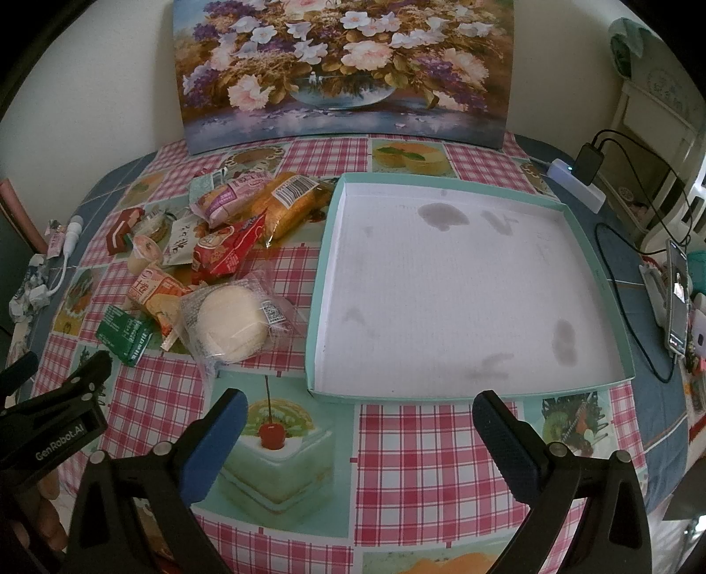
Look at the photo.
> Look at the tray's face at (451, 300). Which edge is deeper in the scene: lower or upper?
upper
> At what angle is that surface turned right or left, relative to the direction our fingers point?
2° left
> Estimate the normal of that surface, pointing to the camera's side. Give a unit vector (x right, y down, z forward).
(-0.04, -0.55, -0.83)
